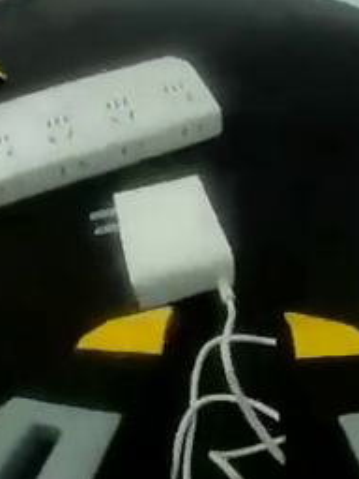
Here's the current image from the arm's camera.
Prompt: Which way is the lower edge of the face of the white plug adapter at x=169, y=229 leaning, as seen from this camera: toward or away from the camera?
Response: Toward.

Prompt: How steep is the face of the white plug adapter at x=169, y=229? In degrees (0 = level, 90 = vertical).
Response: 2 degrees.

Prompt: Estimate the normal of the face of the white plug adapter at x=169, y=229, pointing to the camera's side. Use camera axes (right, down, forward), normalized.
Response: x=-0.10, y=-0.59, z=-0.80

